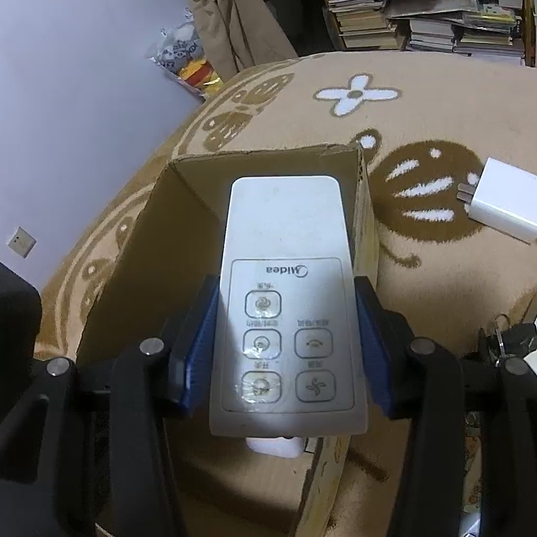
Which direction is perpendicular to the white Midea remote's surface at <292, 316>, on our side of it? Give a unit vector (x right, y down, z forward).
x=-0.06, y=-0.46, z=-0.89

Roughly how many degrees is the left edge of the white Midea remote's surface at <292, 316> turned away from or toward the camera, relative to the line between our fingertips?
1 degree away from the camera.

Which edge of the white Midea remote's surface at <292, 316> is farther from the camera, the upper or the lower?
The upper edge.

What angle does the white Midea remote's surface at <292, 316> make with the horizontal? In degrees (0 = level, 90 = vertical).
21 degrees.

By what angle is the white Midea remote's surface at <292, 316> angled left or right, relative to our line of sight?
0 degrees.

